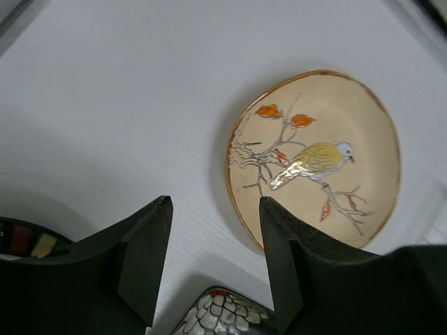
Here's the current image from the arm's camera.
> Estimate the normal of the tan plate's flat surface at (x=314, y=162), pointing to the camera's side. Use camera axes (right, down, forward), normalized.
[0.24, 0.06, -0.97]
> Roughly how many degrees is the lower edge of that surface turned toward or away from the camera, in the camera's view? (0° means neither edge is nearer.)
away by 3°
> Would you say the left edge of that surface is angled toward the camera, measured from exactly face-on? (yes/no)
yes
